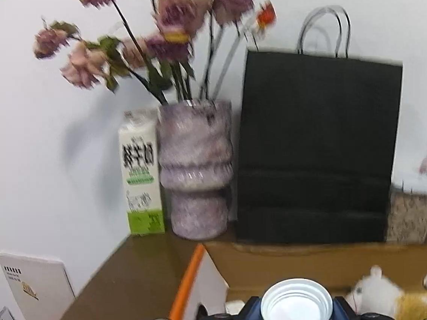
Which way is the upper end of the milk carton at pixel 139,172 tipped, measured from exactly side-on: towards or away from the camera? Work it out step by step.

Ends: upper 135,109; lower 148,235
Axis, lower to upper (right, down, forward): x=-0.05, y=-0.99, z=-0.15
Result: towards the camera

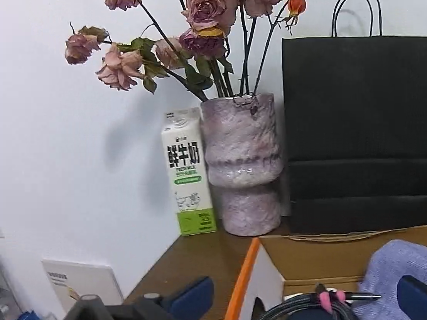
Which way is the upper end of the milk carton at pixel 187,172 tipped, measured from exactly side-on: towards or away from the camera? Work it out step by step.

Ends: upper 179,110; lower 199,234
Axis, lower to upper (right, down, forward): x=-0.14, y=-0.98, z=-0.13
Result: towards the camera

